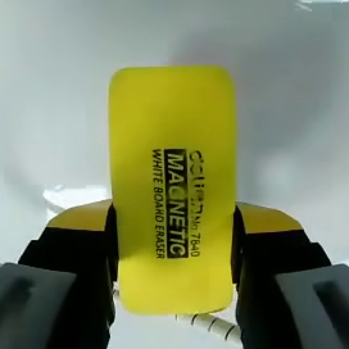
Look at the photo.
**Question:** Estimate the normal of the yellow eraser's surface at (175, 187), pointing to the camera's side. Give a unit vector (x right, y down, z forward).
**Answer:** (-0.01, 0.15, -0.99)

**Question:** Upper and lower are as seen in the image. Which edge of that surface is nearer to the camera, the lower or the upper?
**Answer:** The upper edge

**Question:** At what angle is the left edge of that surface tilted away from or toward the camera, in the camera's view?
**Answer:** Away from the camera by 1°

